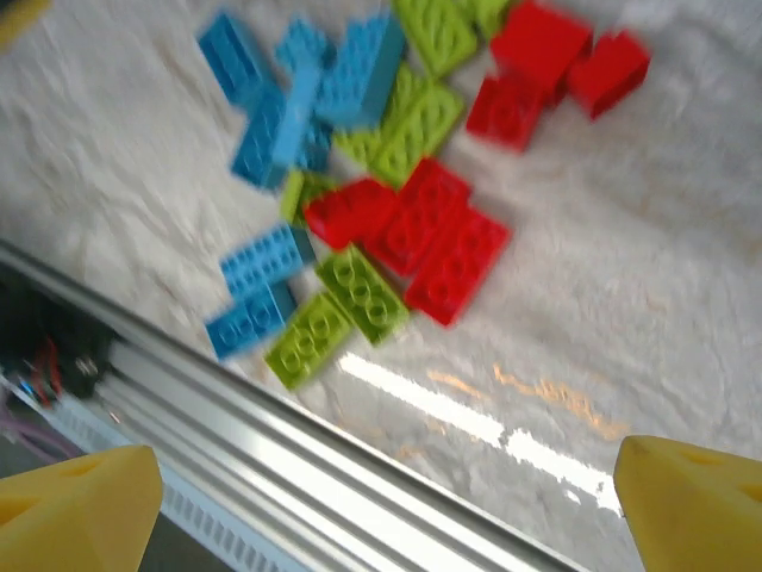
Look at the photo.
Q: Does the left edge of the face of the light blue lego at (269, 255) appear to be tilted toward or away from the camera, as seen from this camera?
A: Away.
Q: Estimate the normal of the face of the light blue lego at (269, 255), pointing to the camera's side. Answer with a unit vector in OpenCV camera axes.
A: x=-0.40, y=-0.01, z=-0.92
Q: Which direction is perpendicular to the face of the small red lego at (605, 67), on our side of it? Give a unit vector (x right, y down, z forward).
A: x=-0.40, y=0.01, z=-0.92
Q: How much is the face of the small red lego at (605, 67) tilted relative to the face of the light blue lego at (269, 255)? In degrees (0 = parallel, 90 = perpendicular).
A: 1 degree.
